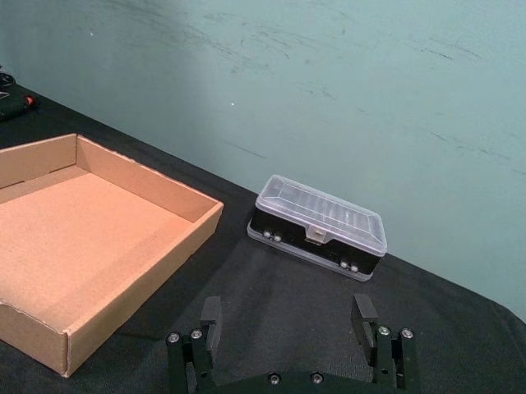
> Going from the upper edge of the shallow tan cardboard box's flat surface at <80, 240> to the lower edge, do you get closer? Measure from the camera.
Yes.
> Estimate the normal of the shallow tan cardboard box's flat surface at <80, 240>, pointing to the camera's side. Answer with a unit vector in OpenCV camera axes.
(0.31, -0.84, -0.45)
